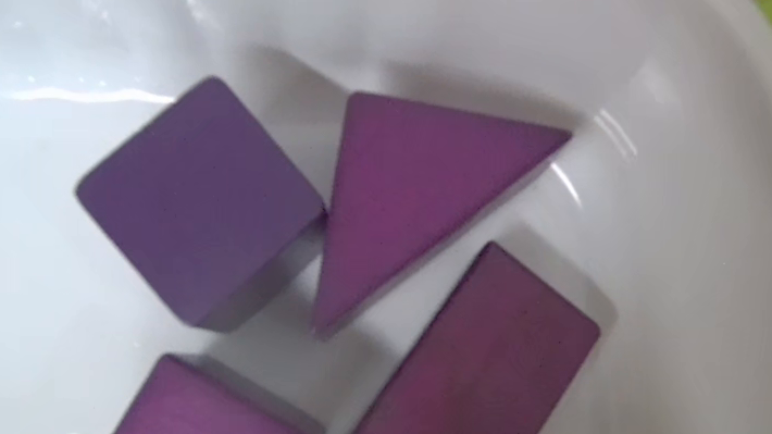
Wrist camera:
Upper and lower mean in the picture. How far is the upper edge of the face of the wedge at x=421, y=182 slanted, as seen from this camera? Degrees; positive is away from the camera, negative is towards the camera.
14
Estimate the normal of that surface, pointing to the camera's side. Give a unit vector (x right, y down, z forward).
(-0.02, -0.20, -0.98)
